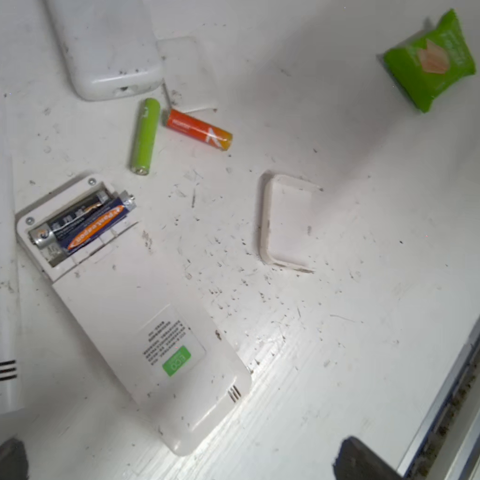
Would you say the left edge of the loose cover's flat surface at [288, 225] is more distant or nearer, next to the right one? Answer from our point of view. nearer
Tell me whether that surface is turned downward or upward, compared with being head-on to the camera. up
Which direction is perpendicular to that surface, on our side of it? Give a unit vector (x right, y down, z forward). x=0.48, y=-0.22, z=-0.85
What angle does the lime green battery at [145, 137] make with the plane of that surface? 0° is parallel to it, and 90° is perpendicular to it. 1 degree
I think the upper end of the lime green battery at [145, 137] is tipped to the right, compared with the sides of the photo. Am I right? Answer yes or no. yes
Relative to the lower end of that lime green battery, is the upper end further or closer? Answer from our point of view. further
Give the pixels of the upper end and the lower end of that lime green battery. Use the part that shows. [153, 98] and [137, 174]
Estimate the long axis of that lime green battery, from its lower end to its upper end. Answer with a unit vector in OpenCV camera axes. x=0.14, y=-0.94, z=0.31
